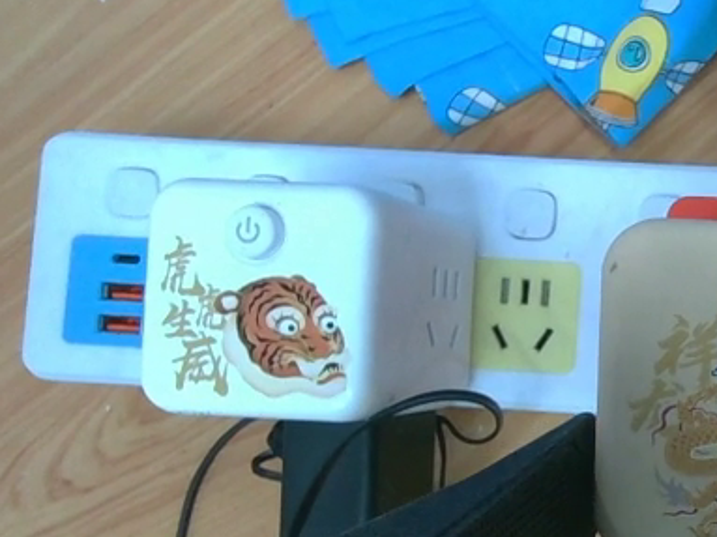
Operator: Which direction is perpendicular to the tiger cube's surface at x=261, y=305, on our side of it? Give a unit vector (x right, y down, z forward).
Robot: (-0.50, -0.09, -0.86)
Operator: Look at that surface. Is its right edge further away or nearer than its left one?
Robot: Nearer
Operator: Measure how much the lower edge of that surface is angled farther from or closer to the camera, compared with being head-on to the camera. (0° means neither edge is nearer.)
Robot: 3 deg closer to the camera
